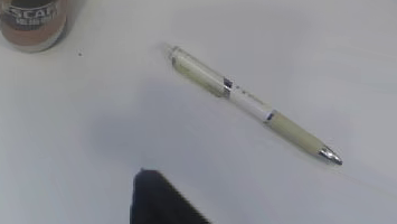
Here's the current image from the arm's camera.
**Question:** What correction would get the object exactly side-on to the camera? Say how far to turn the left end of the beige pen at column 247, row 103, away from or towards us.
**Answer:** turn it 1° towards us

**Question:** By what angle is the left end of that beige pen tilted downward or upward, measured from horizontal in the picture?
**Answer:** 33° upward

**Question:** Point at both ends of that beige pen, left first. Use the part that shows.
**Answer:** column 164, row 50 and column 342, row 163

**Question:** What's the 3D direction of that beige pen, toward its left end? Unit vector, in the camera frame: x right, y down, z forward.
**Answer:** x=-0.82, y=-0.57, z=0.07

